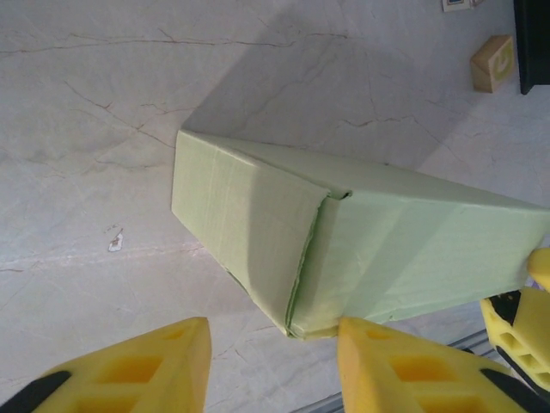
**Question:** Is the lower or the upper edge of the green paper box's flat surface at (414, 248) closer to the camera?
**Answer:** upper

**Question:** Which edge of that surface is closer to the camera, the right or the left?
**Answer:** left

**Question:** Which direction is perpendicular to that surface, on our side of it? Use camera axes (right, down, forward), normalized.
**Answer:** x=0.54, y=0.33, z=-0.77

